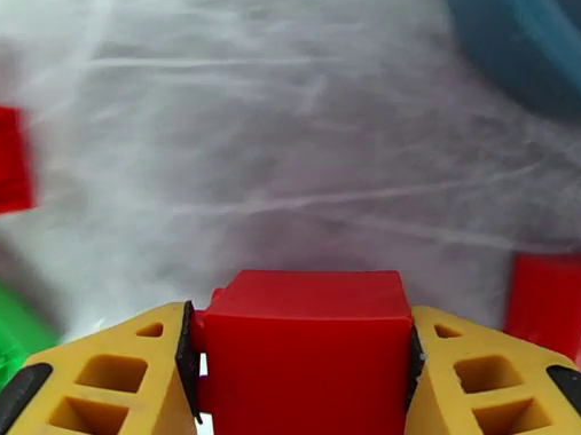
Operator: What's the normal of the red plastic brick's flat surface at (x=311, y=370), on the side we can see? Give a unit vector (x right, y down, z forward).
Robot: [-0.11, 0.21, -0.97]
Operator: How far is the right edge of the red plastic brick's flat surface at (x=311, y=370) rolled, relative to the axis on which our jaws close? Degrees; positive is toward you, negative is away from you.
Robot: 6
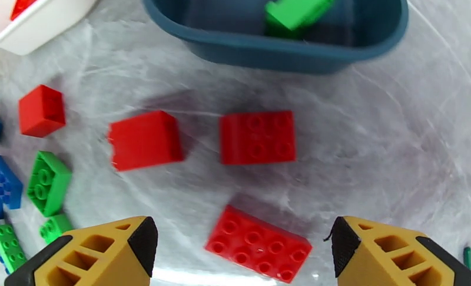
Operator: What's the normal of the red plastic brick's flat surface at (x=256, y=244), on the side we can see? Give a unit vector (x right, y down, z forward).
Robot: [-0.06, -0.09, -0.99]
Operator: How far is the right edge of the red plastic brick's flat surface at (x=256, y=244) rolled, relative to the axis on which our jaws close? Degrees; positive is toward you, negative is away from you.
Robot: 2
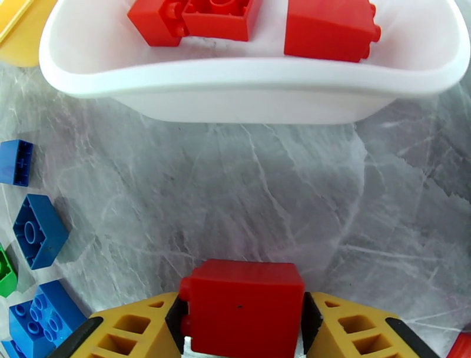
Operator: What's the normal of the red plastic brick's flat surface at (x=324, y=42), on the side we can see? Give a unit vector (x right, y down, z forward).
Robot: [-0.17, 0.98, -0.10]
